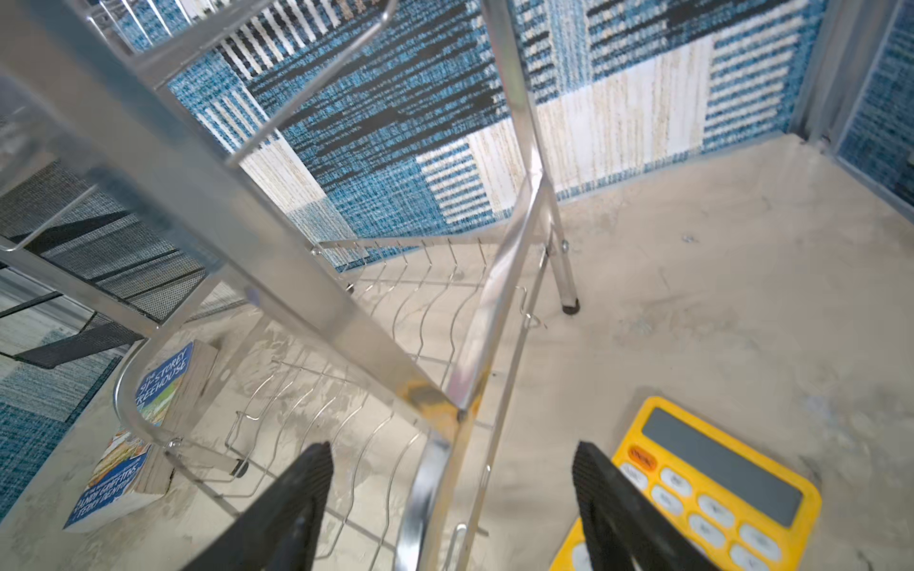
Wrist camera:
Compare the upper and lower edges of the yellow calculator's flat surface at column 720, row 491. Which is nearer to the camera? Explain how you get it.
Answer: Normal (right, down, forward): [-0.38, -0.60, -0.70]
Result: lower
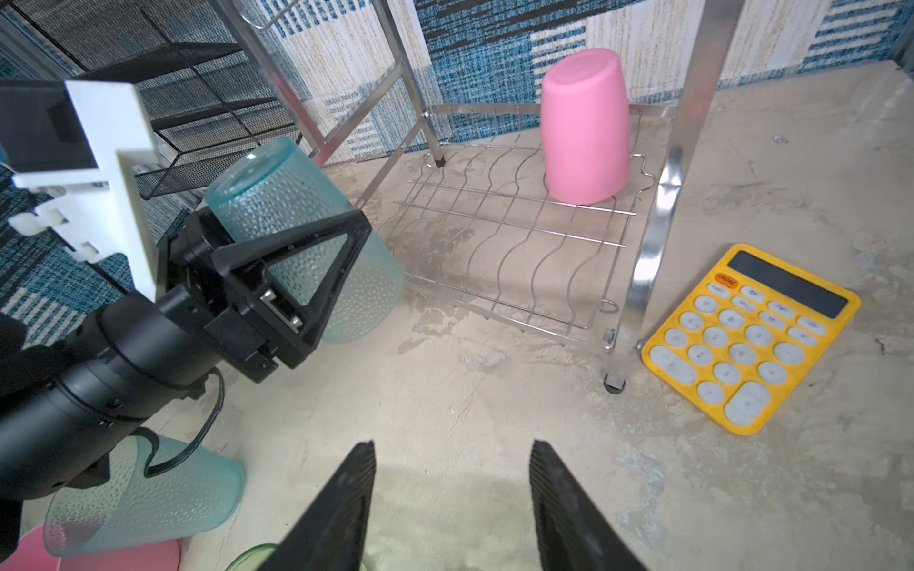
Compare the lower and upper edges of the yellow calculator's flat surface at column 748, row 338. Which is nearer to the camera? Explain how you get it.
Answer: Normal (right, down, forward): [-0.33, -0.49, -0.81]
Result: lower
